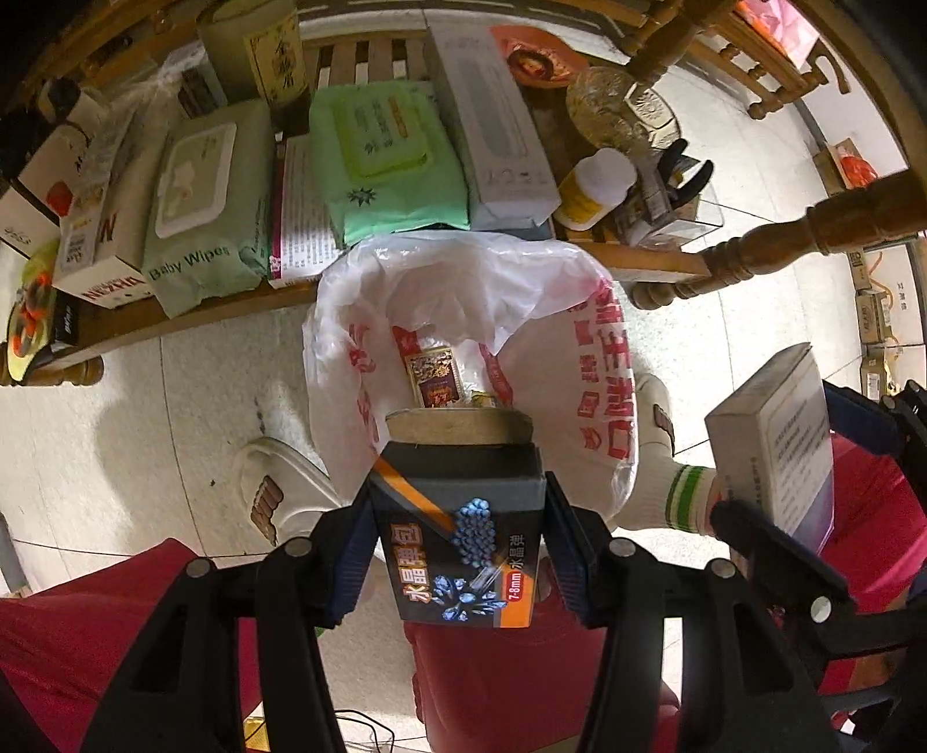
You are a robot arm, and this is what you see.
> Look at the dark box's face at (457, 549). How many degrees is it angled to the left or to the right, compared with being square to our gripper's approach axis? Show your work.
Normal (right, down, forward): (-0.08, 0.21, -0.97)
Fingers: (-0.02, -0.23, 0.97)
Result: 5° to the left
